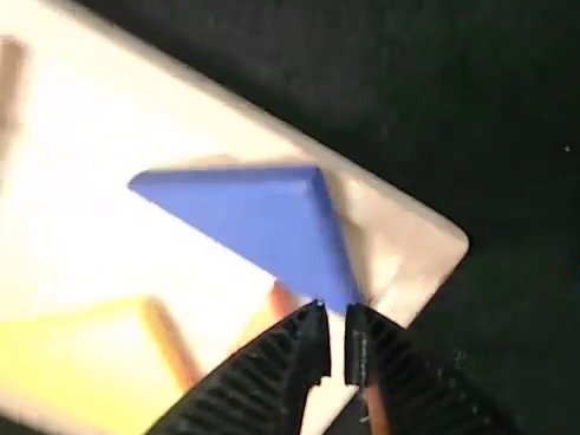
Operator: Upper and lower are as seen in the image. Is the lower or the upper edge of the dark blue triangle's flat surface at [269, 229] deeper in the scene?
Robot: lower
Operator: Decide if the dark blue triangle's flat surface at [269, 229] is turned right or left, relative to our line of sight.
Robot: left
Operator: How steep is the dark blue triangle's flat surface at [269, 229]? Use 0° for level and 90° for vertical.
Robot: 16 degrees
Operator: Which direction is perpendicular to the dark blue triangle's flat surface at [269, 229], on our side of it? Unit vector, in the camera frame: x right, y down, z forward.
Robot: x=-0.32, y=0.60, z=-0.73
